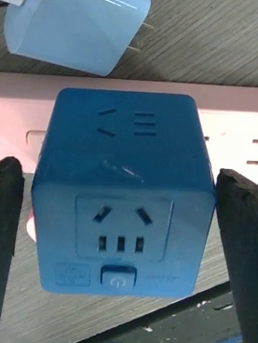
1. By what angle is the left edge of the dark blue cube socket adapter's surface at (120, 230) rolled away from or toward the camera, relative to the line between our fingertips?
Away from the camera by 1°
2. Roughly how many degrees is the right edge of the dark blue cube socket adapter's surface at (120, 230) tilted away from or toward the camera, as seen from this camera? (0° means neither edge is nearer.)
Toward the camera by 3°
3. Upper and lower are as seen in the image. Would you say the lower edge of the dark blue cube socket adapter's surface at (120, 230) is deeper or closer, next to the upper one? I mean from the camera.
Deeper
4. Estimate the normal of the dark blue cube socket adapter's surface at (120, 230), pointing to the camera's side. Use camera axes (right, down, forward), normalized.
[-0.02, 0.55, -0.84]
